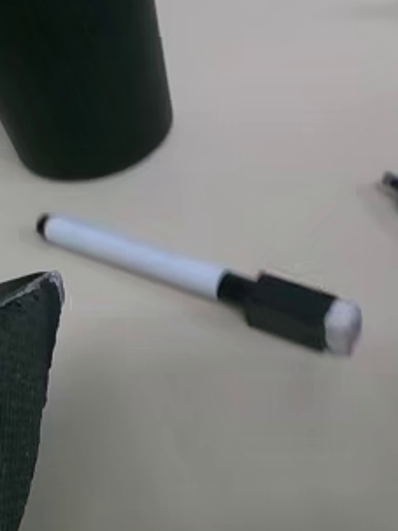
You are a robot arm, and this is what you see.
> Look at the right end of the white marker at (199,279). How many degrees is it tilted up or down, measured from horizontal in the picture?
down by 19 degrees
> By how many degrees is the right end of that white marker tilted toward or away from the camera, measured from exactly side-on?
toward by 34 degrees
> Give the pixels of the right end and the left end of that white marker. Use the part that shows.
(359,335) and (37,223)
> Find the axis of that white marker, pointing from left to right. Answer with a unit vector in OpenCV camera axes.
x=0.80, y=0.27, z=-0.53
